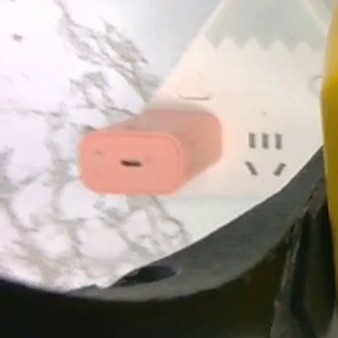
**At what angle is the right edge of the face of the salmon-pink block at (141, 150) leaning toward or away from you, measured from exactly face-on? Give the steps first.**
Normal (right, down, forward): [-0.42, 0.22, -0.88]
Result: 27 degrees toward.

